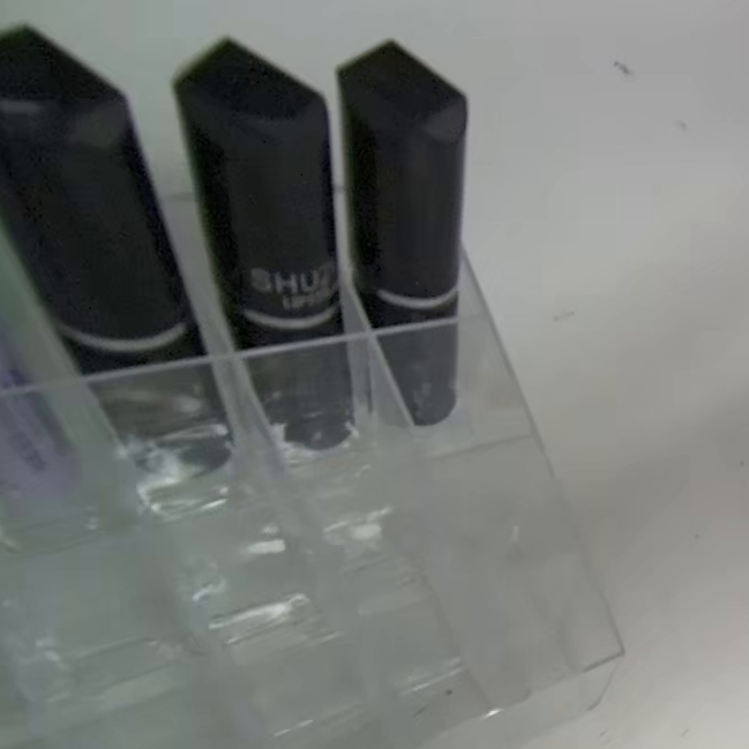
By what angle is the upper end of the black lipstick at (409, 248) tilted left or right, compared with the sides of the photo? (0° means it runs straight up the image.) Left by 2°
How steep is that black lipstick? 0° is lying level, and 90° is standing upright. 81°
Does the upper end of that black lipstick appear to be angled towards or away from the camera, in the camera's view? Towards
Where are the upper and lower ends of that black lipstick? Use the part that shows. (401, 44) and (416, 424)
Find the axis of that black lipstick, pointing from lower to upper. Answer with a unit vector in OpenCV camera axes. [0.00, -0.73, -0.69]
